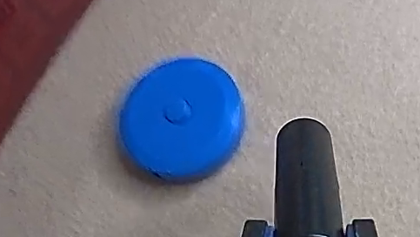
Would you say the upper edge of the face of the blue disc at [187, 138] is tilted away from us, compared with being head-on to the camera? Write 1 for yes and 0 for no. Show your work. Normal (right, down, forward): x=-0.20, y=-0.36, z=-0.91
Result: 1
